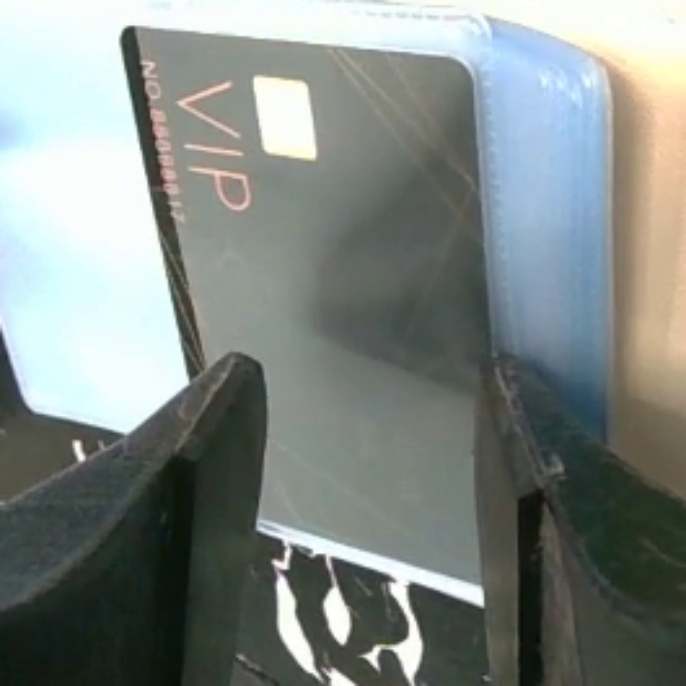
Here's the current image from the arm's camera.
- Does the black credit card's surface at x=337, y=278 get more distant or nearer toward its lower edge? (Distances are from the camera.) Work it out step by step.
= Normal (right, down, forward): (-0.58, 0.53, -0.62)
Result: more distant
